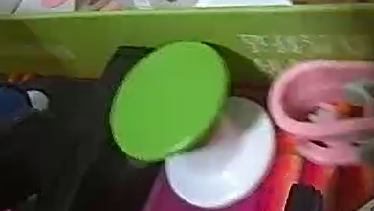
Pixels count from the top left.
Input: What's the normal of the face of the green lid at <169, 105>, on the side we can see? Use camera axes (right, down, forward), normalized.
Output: [-0.50, -0.50, -0.70]
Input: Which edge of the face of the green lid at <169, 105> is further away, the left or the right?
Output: The left edge
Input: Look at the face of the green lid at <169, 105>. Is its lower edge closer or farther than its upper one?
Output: Closer
